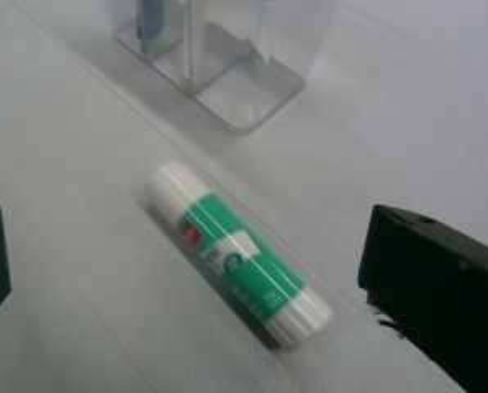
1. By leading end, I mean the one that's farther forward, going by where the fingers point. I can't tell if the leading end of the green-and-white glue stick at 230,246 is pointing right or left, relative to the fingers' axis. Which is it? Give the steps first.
Ends: upper 158,170; lower 314,334
Axis, lower to upper (right, down, forward): [-0.69, -0.68, 0.23]
Fingers: [-0.25, -0.31, 0.92]
Result: Left.
